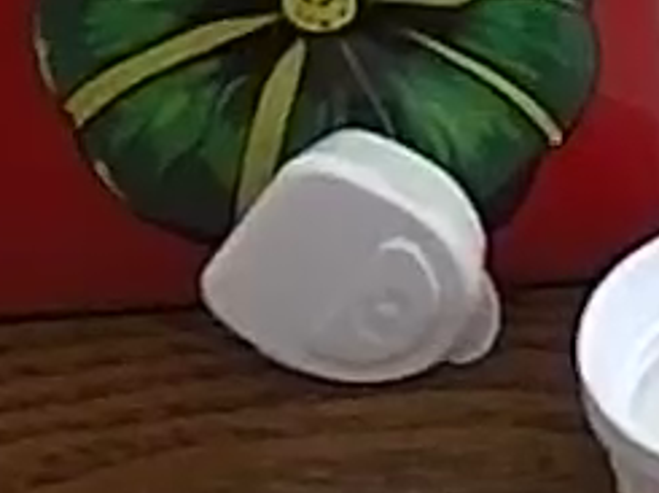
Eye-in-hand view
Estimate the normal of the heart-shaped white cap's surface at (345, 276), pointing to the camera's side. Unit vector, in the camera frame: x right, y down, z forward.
[-0.15, 0.56, -0.82]
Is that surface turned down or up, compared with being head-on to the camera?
Down
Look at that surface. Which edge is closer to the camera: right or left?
The right edge
